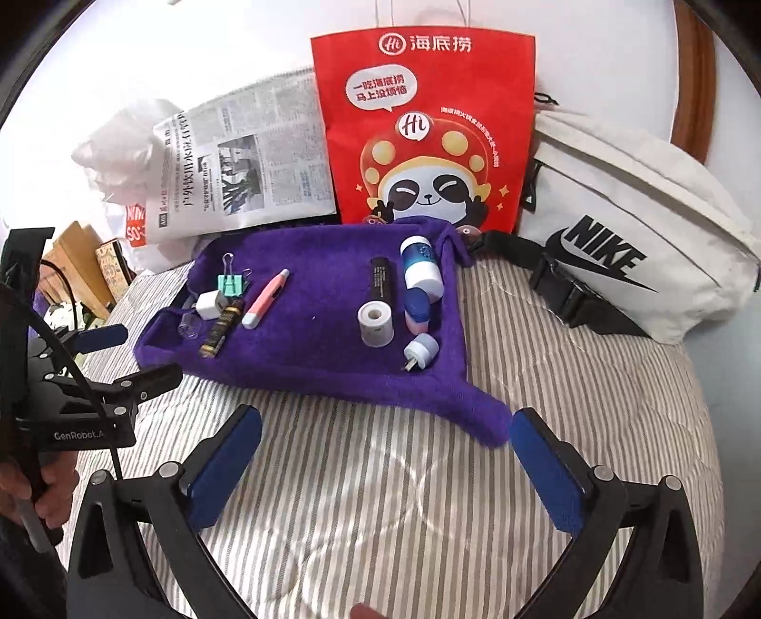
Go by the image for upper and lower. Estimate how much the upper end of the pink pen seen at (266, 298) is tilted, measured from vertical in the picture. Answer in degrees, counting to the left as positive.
-35
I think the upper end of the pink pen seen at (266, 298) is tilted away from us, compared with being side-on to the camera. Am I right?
yes
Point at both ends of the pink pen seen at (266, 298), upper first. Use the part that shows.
(287, 269) and (245, 328)
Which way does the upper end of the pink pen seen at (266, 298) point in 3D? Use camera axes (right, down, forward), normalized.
x=0.33, y=-0.74, z=0.59
